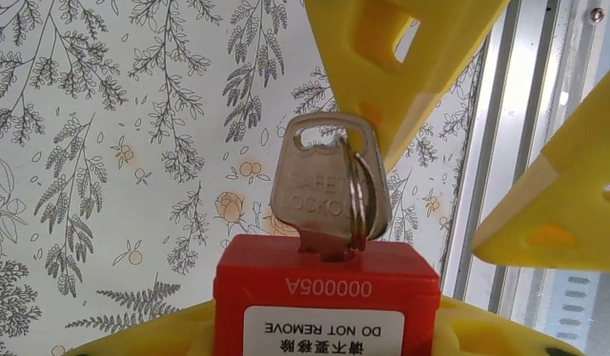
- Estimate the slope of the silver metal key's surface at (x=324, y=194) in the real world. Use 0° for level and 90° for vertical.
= 35 degrees
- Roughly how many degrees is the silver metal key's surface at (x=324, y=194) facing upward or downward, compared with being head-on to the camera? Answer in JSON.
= {"direction": "down", "degrees": 4}
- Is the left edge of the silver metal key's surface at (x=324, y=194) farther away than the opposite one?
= yes
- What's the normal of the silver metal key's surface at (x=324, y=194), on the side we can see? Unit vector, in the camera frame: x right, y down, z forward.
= (-0.45, 0.02, -0.89)
